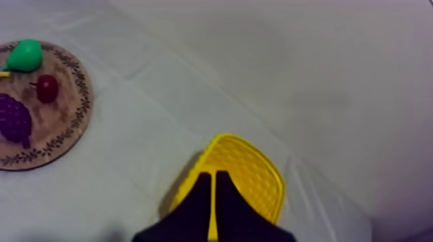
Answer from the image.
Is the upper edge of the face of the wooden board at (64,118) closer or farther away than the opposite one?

Farther away

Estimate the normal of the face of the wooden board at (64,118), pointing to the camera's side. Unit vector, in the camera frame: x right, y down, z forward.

[0.45, -0.55, -0.70]

